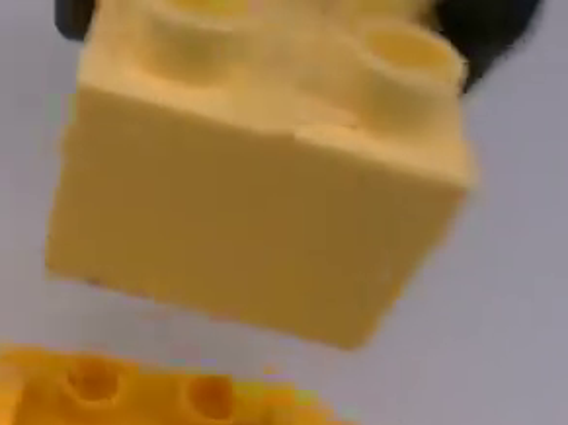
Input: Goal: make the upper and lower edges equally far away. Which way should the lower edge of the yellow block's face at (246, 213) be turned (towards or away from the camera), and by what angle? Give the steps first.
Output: Normal (right, down, forward): (-0.01, 0.53, -0.85)
Result: turn it towards the camera by 32 degrees
